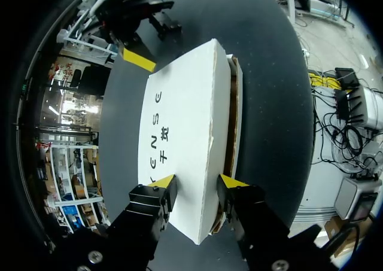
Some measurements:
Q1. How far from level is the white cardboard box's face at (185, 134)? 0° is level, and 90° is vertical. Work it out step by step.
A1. Normal (right, down, forward): (-0.70, -0.04, -0.71)
Up: (-0.57, -0.04, -0.82)
Result: 10°

